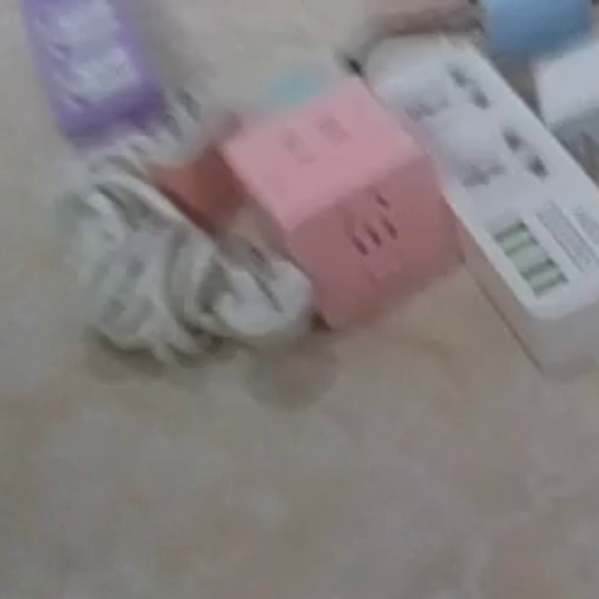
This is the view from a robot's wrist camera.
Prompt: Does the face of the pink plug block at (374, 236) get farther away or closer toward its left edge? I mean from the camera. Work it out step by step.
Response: Normal (right, down, forward): (0.41, 0.54, -0.73)
Result: closer

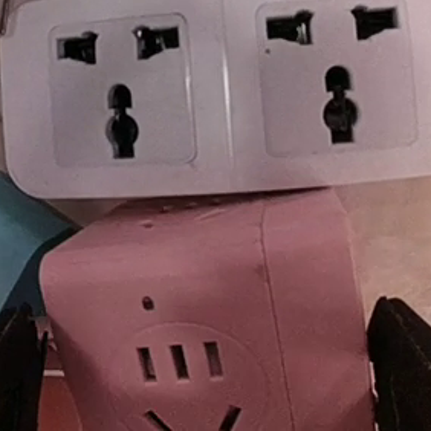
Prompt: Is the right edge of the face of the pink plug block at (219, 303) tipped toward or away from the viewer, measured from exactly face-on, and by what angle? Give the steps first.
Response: Normal (right, down, forward): (-0.07, 0.20, -0.98)
Result: toward by 4 degrees

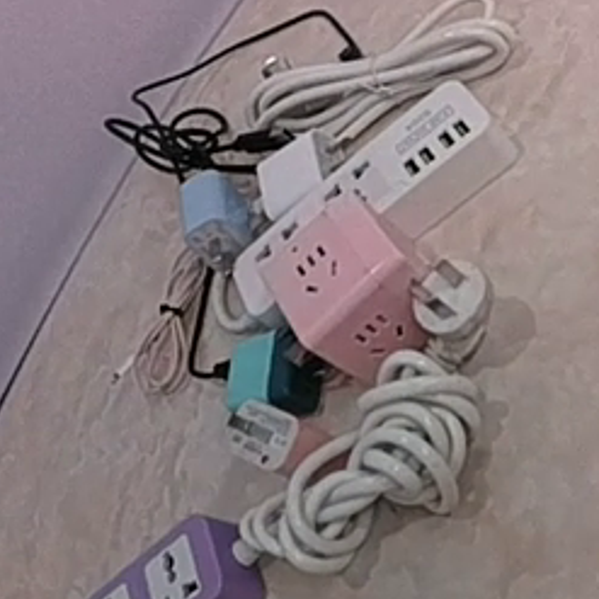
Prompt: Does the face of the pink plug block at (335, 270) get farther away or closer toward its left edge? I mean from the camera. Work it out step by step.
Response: Normal (right, down, forward): (-0.61, -0.42, -0.67)
Result: farther away

